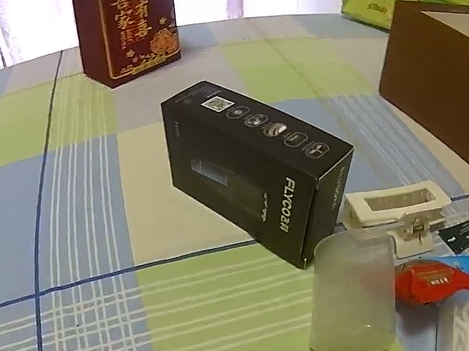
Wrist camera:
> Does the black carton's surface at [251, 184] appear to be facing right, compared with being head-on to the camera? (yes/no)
No
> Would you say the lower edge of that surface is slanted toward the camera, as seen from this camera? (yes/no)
No
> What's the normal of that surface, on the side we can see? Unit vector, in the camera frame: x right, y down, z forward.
[-0.61, 0.50, -0.62]
